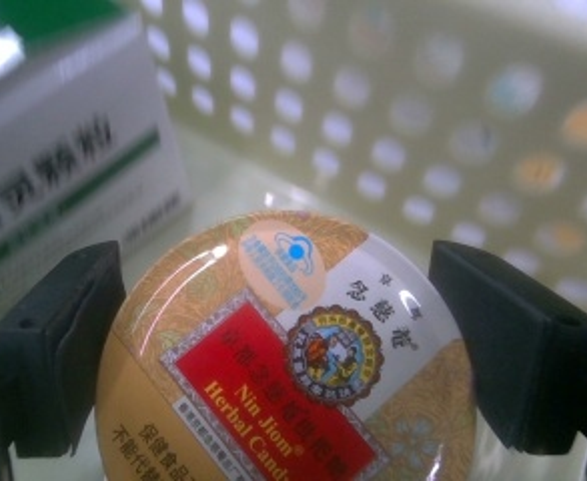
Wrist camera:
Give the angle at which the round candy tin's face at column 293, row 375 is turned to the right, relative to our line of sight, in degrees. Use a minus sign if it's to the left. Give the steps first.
Normal (right, down, forward): x=0.16, y=-0.17, z=-0.97
Result: 9
